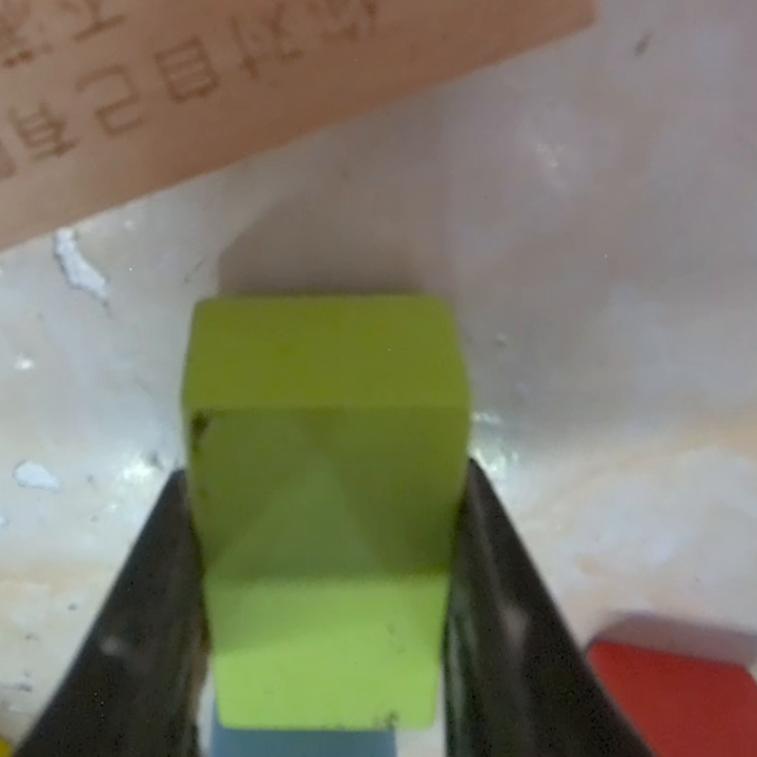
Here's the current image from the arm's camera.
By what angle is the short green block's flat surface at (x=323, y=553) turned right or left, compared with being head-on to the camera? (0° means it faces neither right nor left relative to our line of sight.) 2 degrees right
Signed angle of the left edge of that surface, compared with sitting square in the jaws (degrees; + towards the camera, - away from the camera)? 1
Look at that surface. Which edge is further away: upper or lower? lower
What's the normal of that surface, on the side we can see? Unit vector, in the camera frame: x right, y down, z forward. (0.08, 0.66, -0.75)
